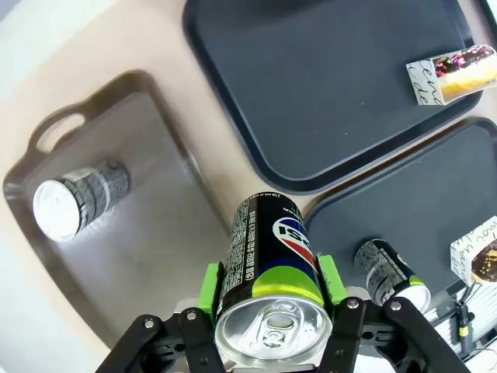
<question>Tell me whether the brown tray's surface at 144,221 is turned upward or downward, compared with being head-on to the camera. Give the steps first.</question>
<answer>Normal (right, down, forward): (-0.01, 0.27, -0.96)
Result: down</answer>
